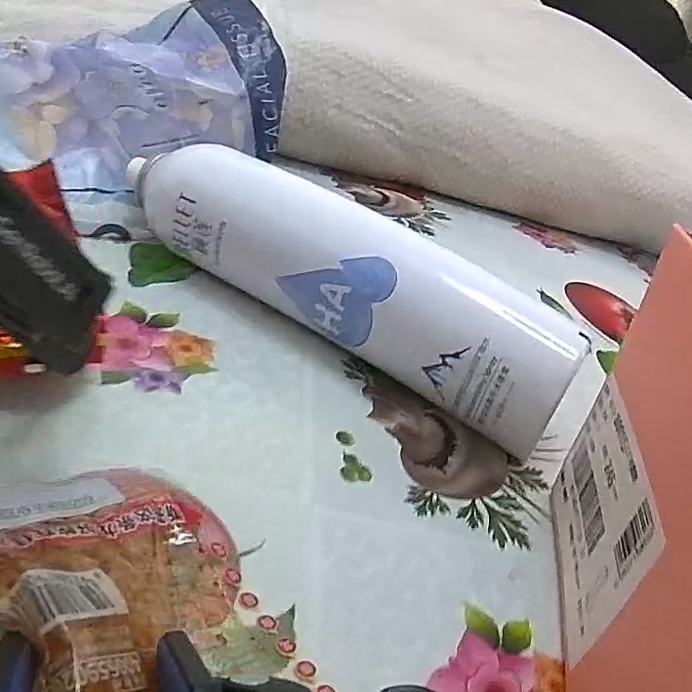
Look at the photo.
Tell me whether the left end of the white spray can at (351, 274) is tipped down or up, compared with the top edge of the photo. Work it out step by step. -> Ends: left (129, 164); right (559, 404)
Result: Up
